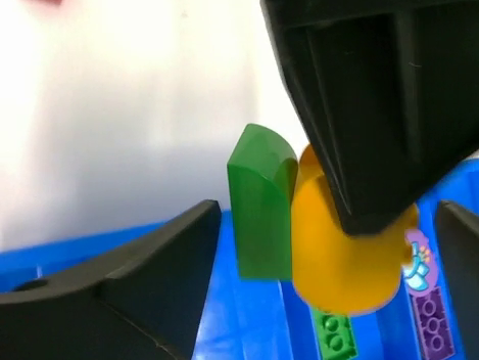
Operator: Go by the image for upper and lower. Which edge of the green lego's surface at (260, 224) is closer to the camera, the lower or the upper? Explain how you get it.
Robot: Normal (right, down, forward): x=-0.25, y=0.50, z=-0.83
Result: upper
